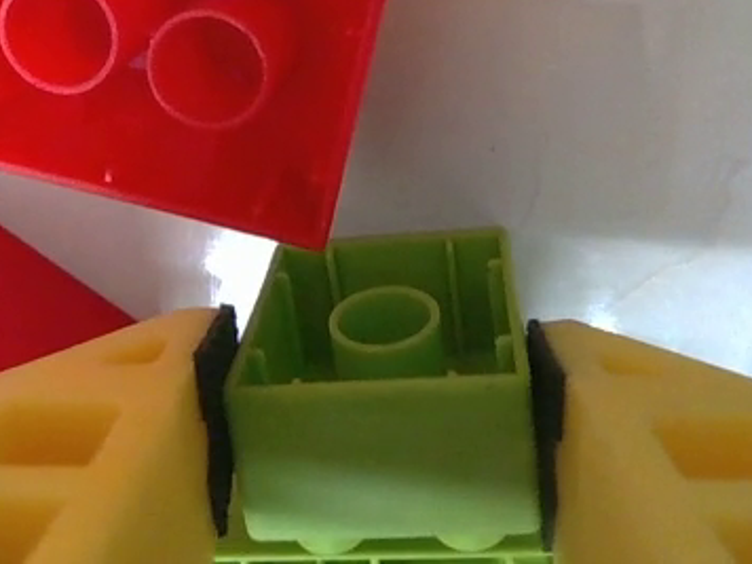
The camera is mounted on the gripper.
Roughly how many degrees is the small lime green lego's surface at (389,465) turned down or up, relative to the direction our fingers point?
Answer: 16° up
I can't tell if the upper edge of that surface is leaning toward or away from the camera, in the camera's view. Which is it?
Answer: Toward
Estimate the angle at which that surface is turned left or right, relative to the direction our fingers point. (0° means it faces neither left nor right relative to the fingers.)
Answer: 6° left
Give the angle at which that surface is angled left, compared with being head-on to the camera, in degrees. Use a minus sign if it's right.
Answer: 7
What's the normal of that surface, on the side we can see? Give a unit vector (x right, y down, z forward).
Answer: (-0.11, 0.43, -0.89)
